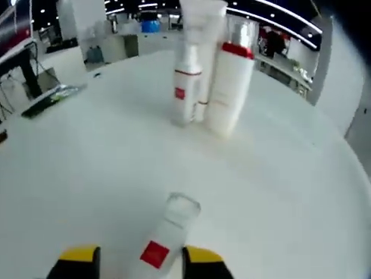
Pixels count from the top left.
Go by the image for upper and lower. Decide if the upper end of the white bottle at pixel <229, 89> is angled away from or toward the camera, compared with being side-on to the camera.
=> Toward
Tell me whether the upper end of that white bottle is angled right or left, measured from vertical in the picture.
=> Right
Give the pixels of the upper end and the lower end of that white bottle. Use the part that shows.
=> <239, 44> and <216, 134>
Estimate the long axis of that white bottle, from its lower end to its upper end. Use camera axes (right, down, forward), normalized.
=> x=0.17, y=-0.75, z=-0.65
